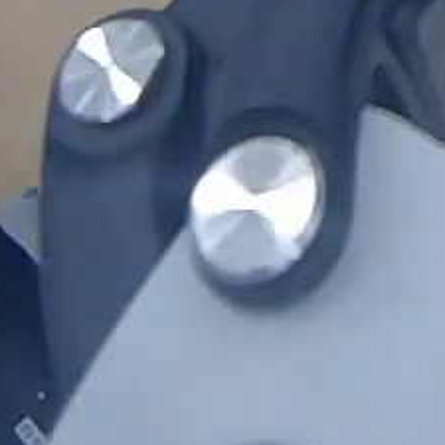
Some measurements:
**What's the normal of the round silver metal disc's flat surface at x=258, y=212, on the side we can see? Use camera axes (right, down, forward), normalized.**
x=-0.28, y=-0.35, z=-0.89

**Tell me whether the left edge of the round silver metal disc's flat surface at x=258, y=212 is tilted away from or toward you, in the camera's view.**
Away.

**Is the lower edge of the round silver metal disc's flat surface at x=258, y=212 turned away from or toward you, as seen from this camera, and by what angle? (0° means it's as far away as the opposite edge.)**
22 degrees toward.

